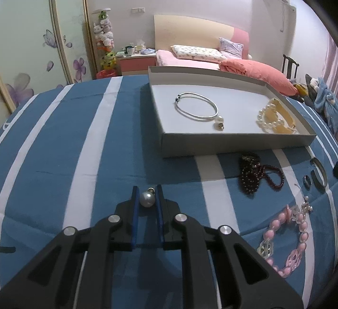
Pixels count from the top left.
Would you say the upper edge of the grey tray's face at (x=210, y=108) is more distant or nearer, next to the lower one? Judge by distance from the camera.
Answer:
More distant
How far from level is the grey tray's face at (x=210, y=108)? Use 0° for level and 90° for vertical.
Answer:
1°
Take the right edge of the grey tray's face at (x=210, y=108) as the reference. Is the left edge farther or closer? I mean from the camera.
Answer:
Closer
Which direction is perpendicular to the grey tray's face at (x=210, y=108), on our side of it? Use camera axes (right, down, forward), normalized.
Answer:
(0.09, -0.62, -0.78)
